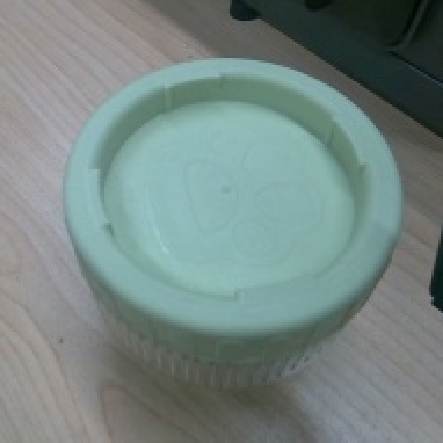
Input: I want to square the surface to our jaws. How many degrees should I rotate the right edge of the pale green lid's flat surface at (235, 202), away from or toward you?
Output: turn it away from me by 4 deg
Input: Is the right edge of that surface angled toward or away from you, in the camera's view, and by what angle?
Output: away by 5 deg
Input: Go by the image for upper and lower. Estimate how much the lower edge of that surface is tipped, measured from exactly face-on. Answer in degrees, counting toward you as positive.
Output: 34
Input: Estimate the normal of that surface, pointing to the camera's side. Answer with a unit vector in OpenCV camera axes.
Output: (0.04, -0.52, -0.85)
